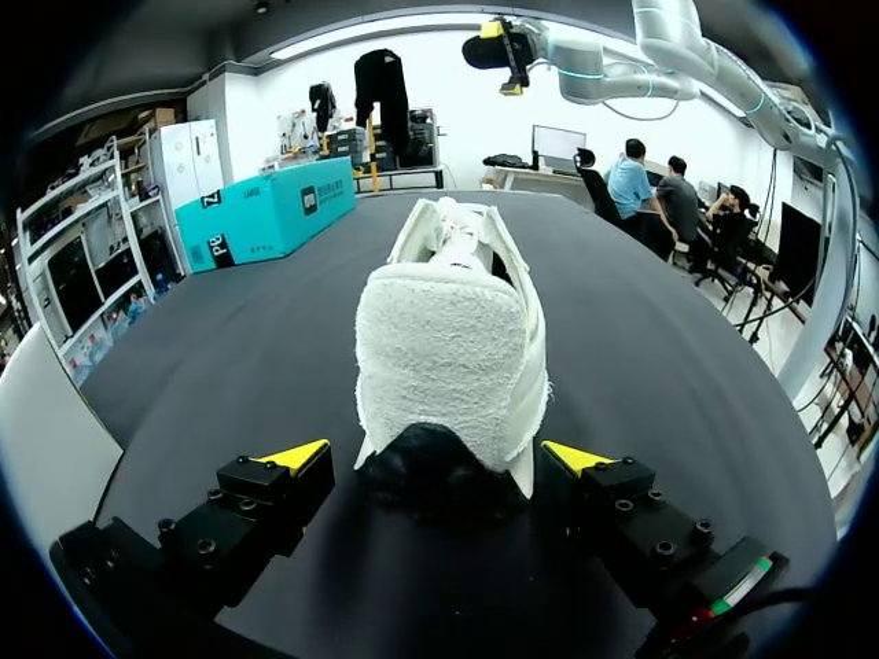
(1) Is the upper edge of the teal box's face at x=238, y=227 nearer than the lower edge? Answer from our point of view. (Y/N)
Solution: Y
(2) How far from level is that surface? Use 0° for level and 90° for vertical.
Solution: 89 deg.
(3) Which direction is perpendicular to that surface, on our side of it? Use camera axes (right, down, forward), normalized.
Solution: x=-0.05, y=0.58, z=-0.81
